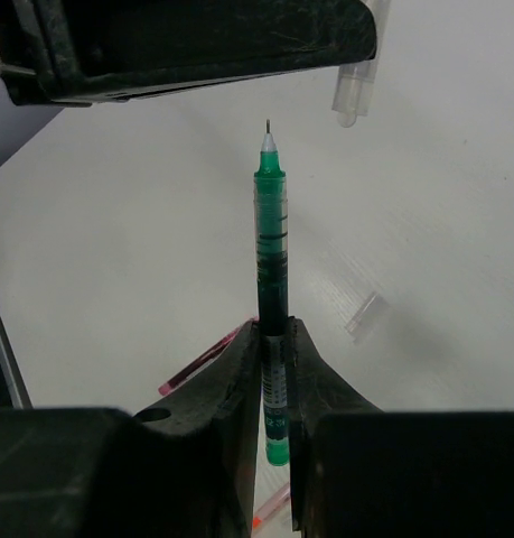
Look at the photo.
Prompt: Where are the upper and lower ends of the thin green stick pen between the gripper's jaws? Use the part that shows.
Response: (268, 120) and (276, 465)

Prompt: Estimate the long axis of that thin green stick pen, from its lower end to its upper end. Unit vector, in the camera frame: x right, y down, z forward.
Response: (-0.03, -0.93, -0.37)

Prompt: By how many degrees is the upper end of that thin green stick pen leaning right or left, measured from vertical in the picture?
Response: Left by 1°.

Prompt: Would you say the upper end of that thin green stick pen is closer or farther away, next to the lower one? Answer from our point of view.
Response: Closer.

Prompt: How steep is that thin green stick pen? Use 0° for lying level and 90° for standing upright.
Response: 41°.

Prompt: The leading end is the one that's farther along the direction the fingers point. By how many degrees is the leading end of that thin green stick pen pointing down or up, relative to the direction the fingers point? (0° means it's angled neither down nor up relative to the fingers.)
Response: Up by 62°.

